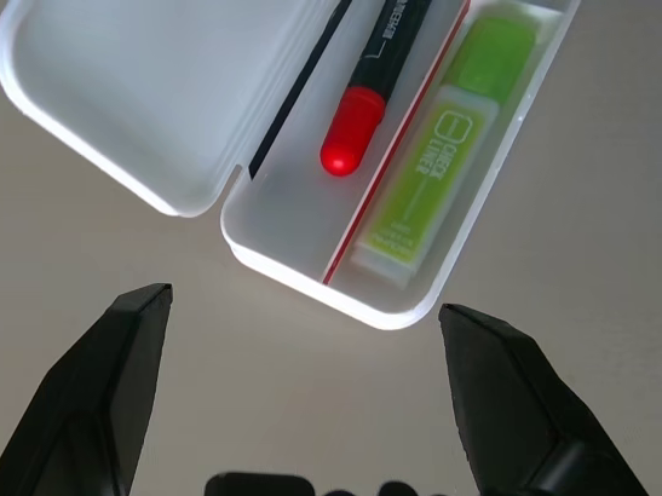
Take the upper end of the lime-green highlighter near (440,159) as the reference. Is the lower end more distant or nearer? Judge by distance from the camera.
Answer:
nearer
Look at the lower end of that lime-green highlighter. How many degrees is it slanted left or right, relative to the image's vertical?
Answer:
left by 26°
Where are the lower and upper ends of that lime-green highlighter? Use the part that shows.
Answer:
(381,276) and (511,16)
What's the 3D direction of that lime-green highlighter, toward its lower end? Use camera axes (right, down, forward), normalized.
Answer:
[-0.44, 0.87, -0.24]
